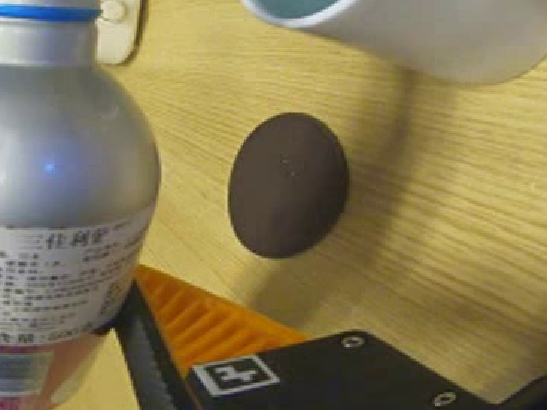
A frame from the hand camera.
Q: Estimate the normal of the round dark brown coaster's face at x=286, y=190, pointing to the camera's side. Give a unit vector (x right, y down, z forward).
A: [-0.76, -0.02, -0.65]
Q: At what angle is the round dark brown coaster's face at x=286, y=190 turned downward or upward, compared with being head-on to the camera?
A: 3° upward
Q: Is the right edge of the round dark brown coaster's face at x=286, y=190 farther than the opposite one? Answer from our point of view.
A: no
